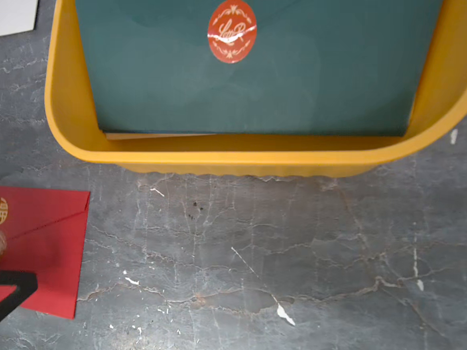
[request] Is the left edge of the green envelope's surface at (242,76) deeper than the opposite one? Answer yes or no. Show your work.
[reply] Normal (right, down, forward): [-0.22, 0.24, -0.95]
Result: yes
